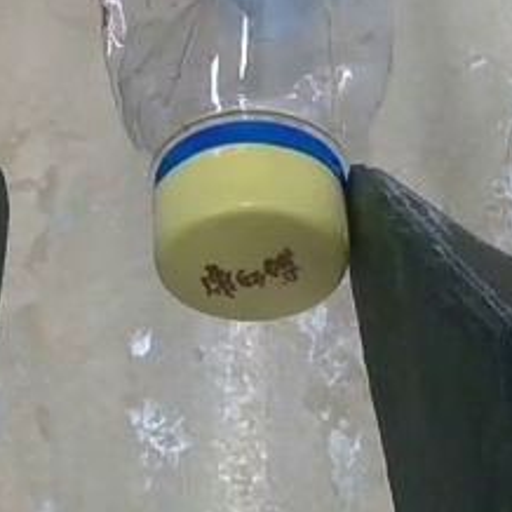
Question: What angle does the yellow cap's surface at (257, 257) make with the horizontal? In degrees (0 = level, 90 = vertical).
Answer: 53°

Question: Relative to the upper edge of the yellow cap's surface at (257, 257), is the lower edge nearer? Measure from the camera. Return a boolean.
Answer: false

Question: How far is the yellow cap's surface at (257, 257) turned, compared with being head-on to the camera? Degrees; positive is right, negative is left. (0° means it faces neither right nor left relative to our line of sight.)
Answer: 0

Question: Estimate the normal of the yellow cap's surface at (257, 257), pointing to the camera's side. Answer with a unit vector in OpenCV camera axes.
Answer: (0.00, 0.73, -0.68)

